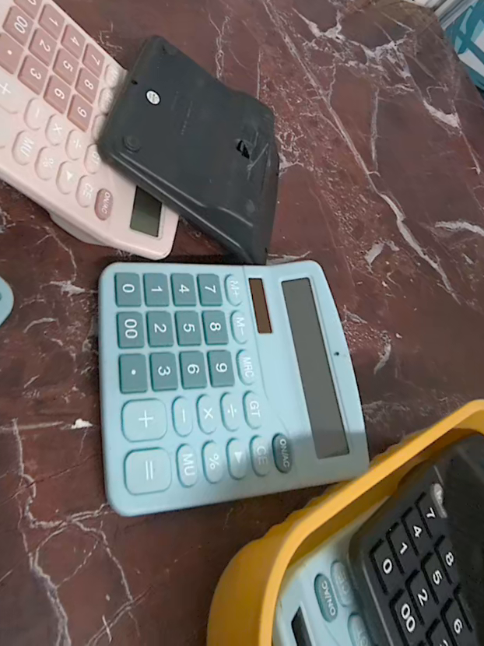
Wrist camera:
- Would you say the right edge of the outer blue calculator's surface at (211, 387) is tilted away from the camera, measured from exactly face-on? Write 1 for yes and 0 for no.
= 1
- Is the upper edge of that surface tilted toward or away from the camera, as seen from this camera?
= Away from the camera.
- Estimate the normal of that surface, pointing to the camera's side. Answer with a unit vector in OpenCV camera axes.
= [0.45, -0.30, -0.84]
